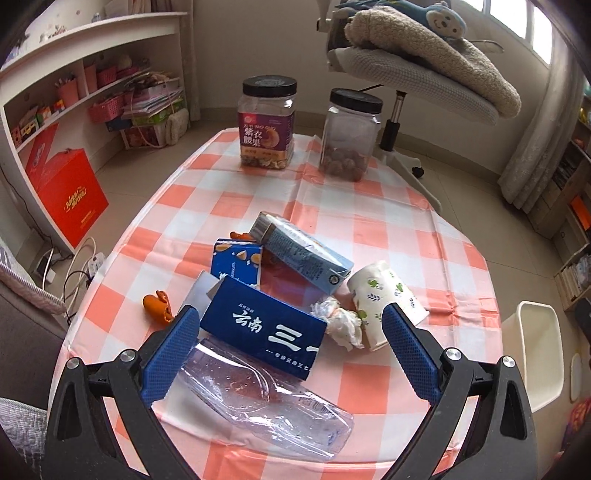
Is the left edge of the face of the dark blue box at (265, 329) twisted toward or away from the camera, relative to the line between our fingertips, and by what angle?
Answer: 1° toward the camera
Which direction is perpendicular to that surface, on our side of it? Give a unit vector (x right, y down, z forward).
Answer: x=0.05, y=-0.40, z=-0.92
